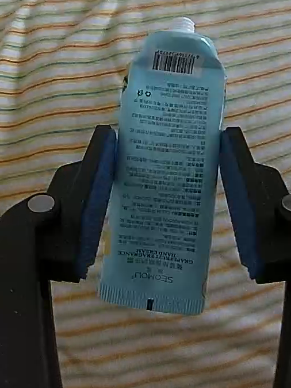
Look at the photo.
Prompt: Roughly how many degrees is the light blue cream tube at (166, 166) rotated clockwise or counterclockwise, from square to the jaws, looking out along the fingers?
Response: CW by 8°

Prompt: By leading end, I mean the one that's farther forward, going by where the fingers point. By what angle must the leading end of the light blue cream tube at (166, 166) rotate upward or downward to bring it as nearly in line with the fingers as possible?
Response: turn it down by 53°

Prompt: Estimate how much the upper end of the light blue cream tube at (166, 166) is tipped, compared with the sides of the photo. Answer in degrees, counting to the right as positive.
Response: 7

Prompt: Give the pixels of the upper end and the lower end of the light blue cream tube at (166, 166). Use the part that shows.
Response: (182, 18) and (149, 311)

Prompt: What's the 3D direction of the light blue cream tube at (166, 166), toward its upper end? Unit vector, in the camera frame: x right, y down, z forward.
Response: [0.12, -0.99, -0.05]

